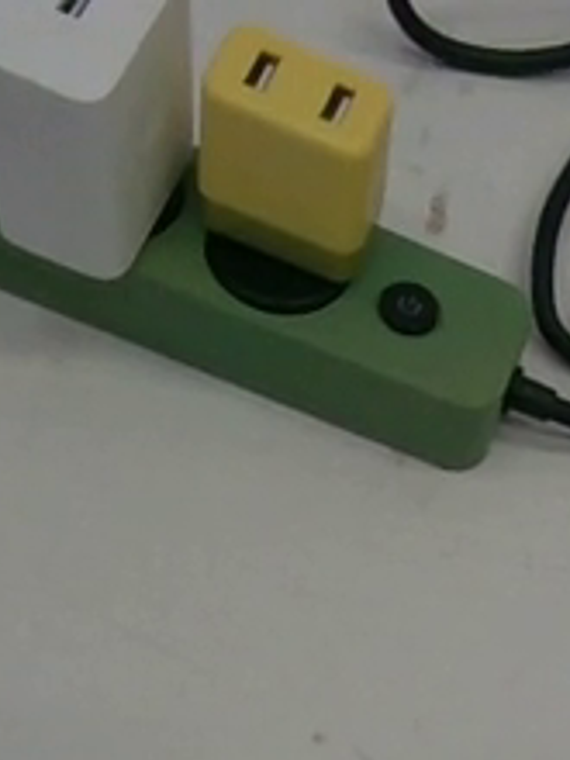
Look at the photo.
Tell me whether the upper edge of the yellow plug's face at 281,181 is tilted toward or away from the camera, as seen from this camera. Toward.
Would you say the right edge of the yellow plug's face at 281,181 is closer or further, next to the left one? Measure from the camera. Closer.
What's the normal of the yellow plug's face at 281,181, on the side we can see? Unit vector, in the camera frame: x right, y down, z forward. (-0.34, 0.71, -0.62)
